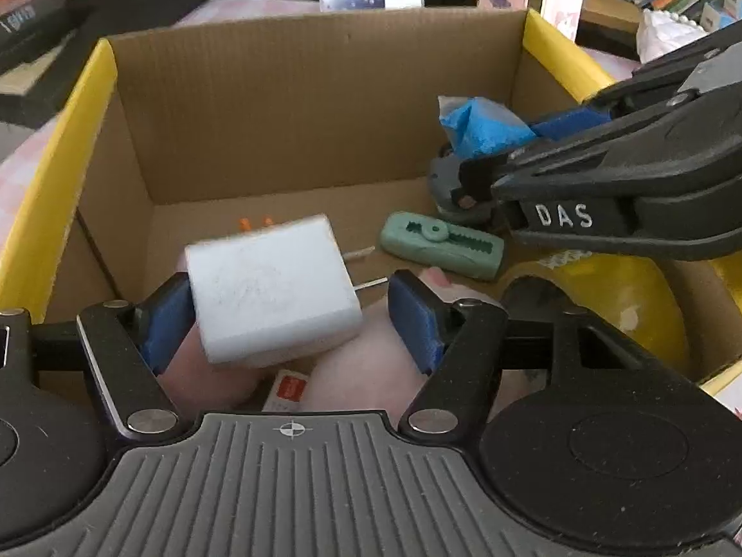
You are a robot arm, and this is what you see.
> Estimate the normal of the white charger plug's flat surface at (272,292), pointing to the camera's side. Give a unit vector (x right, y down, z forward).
x=0.14, y=-0.42, z=-0.89
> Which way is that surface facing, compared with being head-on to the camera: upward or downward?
up
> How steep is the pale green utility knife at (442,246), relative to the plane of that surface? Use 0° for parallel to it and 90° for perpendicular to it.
9°
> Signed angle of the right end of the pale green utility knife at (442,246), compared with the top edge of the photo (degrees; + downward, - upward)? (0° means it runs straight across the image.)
16
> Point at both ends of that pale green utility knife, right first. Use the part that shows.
(503,263) and (381,228)
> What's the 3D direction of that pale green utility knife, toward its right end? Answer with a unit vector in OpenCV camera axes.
x=0.94, y=0.31, z=-0.17
